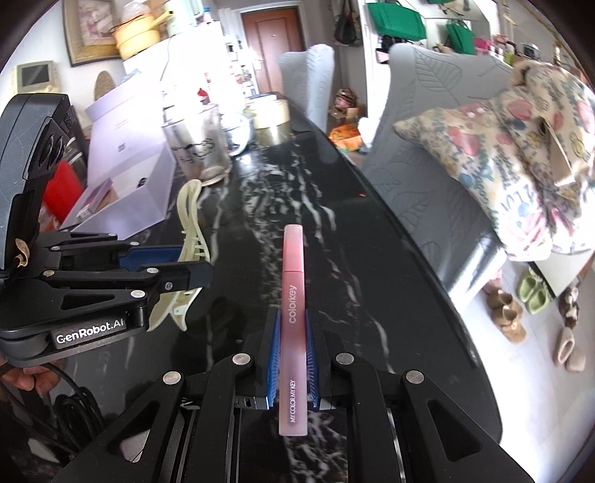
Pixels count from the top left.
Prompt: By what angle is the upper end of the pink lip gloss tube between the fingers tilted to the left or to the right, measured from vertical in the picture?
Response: 0°

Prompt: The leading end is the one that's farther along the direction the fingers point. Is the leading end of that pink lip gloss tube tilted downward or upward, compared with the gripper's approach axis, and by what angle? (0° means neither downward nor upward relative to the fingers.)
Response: 37° up

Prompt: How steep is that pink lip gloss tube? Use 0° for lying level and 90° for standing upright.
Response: 3°

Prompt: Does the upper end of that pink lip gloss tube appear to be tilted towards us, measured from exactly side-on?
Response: No

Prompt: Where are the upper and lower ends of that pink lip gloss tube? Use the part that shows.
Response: 293,224 and 293,436

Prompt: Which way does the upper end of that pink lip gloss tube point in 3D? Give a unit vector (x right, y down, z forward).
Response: (-0.01, -0.76, 0.65)

